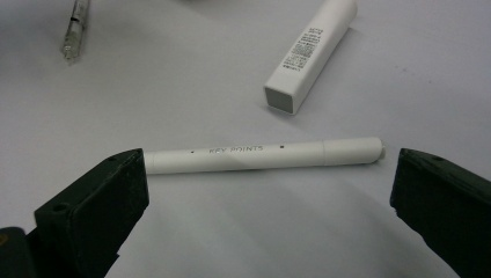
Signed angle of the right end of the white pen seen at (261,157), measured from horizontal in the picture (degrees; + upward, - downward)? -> 3
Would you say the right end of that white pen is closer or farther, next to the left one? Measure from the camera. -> Closer
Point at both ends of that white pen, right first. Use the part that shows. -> (384,151) and (144,164)
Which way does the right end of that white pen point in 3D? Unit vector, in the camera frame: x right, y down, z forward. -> [0.98, -0.07, -0.18]
